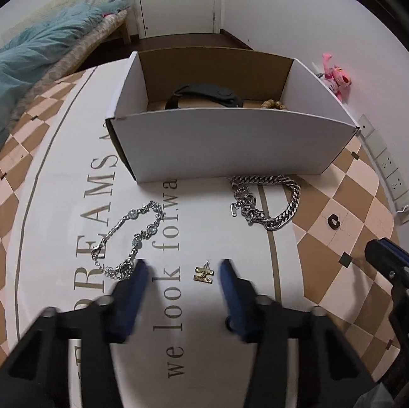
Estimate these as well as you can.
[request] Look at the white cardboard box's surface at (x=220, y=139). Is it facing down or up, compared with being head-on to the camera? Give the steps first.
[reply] Normal (right, down, forward): x=0.11, y=0.91, z=-0.41
Result: Down
